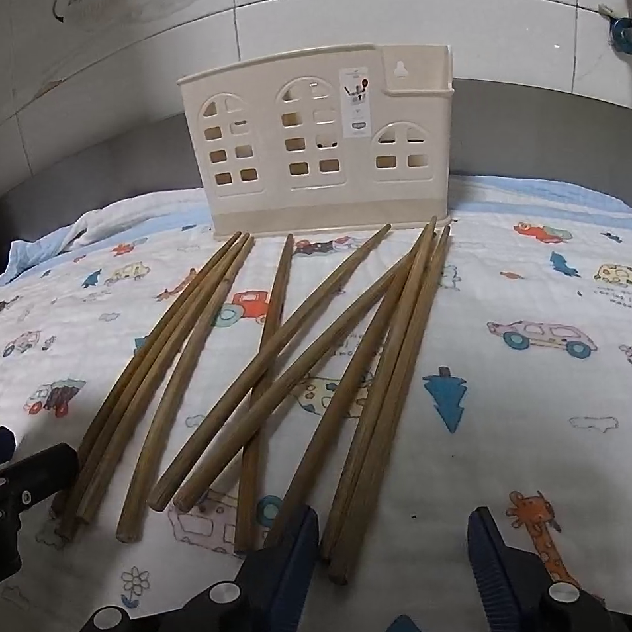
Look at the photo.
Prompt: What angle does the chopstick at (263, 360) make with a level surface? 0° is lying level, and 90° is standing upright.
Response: 2°.

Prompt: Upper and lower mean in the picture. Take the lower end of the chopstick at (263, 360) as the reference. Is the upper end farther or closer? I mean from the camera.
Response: Farther.

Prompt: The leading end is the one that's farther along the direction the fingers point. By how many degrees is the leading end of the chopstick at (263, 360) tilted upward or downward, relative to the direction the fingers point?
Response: Upward by 33°.

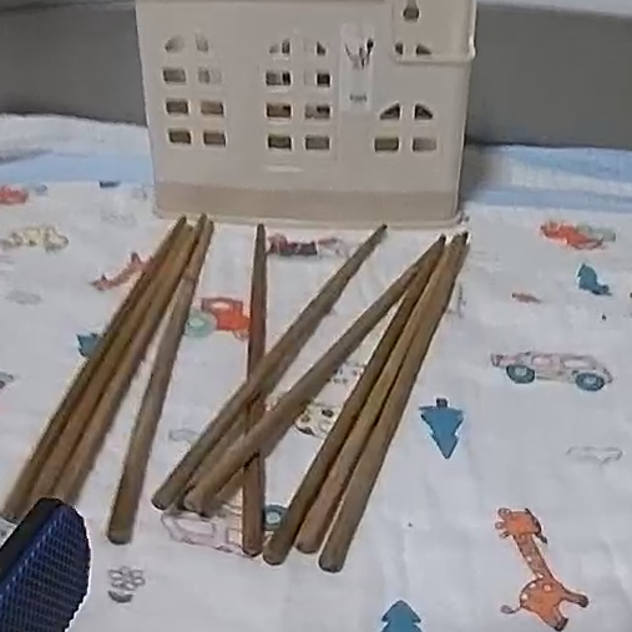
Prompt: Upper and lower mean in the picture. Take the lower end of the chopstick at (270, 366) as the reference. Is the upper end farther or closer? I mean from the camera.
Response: Farther.

